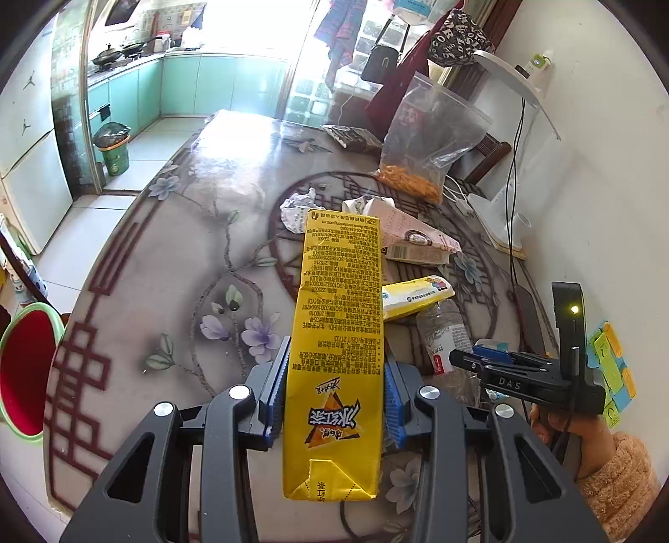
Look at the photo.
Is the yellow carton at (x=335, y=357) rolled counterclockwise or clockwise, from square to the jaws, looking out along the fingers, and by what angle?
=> Clockwise by 3°
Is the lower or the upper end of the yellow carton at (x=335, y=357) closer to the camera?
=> Lower
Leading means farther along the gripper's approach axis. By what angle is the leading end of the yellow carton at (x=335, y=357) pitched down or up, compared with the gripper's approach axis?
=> Up by 50°
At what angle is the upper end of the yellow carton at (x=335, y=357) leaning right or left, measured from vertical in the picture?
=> Right by 2°
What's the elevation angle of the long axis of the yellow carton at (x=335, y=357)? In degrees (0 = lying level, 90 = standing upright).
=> 12°
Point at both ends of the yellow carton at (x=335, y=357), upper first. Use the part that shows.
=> (x=340, y=210) and (x=330, y=502)
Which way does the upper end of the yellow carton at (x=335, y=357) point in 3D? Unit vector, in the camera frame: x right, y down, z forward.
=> (0.03, -0.89, 0.45)
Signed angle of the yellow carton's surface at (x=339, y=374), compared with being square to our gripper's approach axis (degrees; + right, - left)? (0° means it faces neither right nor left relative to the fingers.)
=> 6
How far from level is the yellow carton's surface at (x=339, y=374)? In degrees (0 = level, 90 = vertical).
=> 17°
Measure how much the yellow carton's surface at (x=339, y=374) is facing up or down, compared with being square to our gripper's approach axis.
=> Up by 40°
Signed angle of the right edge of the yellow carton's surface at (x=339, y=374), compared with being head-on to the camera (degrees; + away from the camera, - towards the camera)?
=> 7
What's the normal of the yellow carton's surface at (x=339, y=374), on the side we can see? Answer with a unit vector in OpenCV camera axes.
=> (0.10, -0.45, -0.89)
